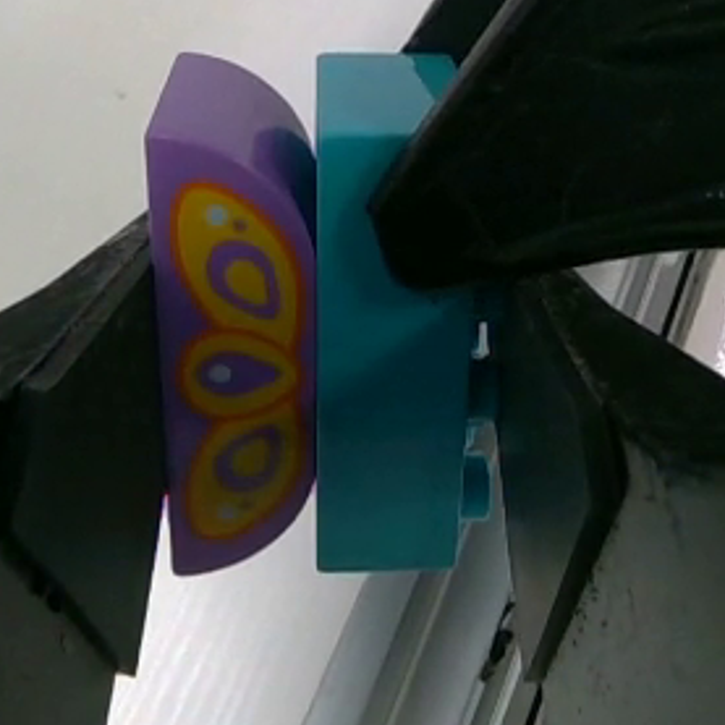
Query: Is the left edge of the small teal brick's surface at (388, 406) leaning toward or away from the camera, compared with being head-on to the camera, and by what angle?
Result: 4° toward.
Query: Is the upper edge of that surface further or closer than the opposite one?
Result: Closer.
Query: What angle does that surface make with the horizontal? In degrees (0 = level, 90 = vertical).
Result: 38°.
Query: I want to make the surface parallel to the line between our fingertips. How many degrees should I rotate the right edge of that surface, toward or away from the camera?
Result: Turn it 3° toward the camera.
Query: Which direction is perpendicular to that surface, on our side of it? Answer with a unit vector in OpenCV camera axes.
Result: [0.03, 0.53, -0.85]
